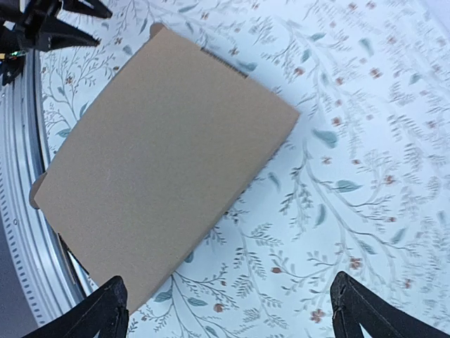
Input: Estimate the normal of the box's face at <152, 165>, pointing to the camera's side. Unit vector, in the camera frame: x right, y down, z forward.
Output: (-0.11, -0.14, -0.98)
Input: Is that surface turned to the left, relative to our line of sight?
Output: Yes
